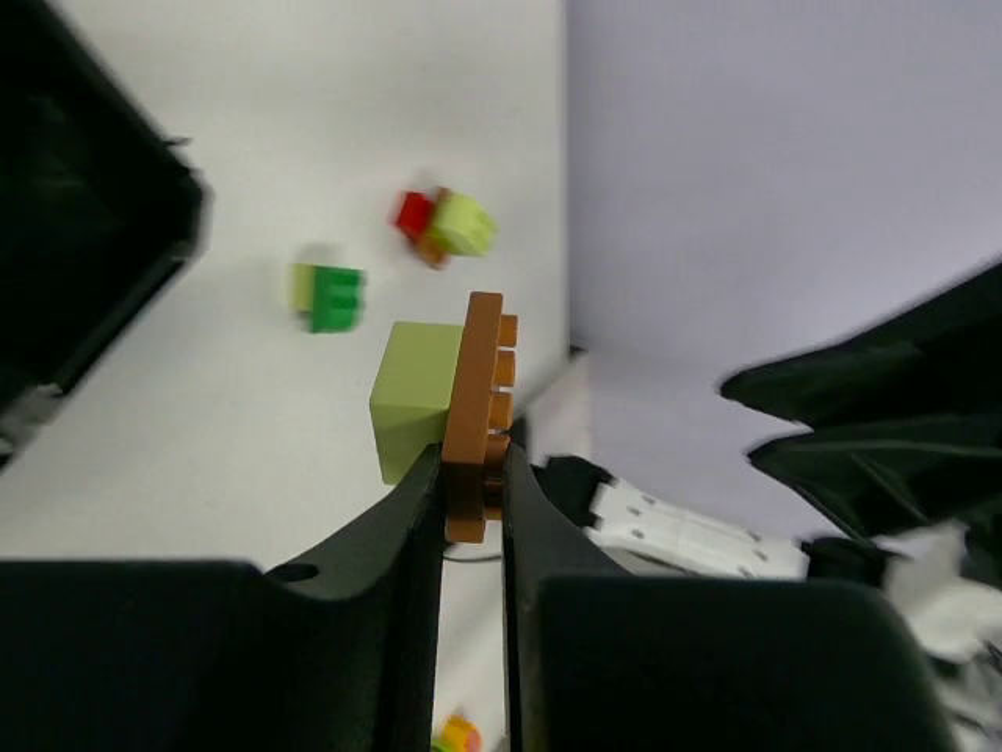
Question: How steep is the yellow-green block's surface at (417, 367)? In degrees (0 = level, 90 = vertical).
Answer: 79°.

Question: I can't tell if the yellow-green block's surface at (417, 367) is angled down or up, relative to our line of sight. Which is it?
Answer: Up.

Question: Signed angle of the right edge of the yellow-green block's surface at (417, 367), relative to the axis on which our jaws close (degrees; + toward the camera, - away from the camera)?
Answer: 1

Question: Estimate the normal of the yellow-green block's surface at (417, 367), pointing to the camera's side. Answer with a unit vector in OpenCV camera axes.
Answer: (-0.02, -0.72, -0.69)

